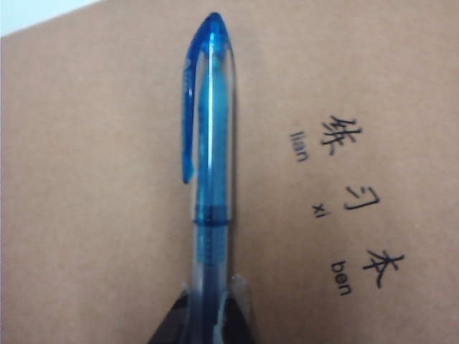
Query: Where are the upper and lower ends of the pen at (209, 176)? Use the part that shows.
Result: (207, 12) and (210, 343)
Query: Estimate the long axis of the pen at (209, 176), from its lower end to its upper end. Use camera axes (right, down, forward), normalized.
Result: [-0.01, -1.00, 0.09]
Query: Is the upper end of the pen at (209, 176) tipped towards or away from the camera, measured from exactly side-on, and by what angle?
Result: 6 degrees away from the camera
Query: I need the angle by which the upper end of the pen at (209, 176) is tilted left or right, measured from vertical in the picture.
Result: 0 degrees
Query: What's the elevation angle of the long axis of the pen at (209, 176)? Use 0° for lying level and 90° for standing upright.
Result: 1 degree
